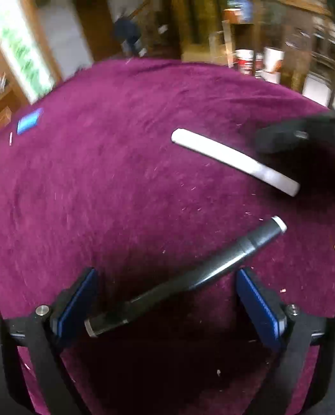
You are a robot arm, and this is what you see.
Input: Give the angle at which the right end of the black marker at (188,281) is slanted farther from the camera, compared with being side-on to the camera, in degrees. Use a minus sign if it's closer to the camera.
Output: 4
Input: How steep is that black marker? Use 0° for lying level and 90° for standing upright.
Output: 2 degrees
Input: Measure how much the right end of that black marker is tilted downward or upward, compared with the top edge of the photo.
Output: up by 29 degrees
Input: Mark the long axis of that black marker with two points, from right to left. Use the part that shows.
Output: (283,220) and (85,328)
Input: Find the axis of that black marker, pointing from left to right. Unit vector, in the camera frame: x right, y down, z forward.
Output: x=0.88, y=-0.45, z=0.14
